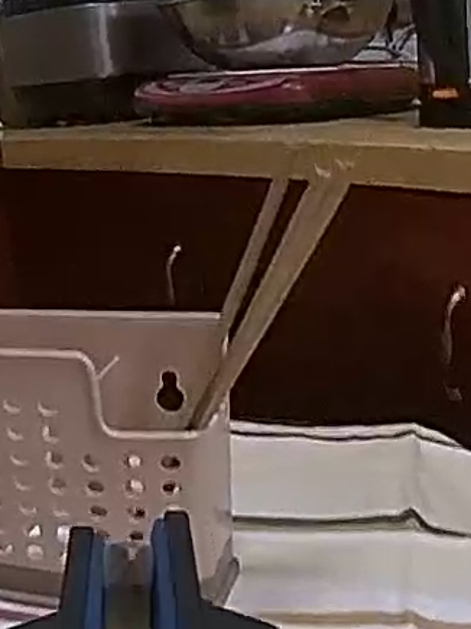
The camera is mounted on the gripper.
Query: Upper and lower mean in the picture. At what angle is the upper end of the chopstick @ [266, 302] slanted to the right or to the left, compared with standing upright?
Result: 28 deg right.
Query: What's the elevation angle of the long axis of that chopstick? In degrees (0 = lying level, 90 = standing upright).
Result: 60 deg.
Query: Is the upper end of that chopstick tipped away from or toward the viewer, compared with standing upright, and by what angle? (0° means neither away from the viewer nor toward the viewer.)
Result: 13 deg toward.
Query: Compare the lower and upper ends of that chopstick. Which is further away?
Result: Lower.
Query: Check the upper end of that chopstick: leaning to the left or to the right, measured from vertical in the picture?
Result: Right.
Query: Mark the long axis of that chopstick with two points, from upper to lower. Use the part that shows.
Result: [337, 170] and [194, 432]
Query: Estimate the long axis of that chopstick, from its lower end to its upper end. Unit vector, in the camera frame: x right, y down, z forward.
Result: [0.42, -0.79, -0.45]
